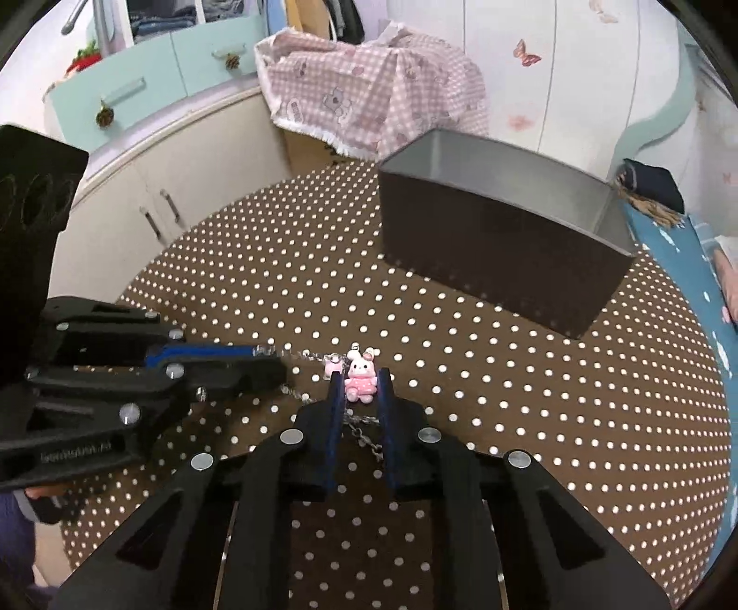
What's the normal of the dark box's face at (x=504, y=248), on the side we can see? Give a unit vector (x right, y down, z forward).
(-0.51, 0.70, -0.50)
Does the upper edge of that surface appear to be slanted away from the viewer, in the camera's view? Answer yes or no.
No
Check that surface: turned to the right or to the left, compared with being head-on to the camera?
Left
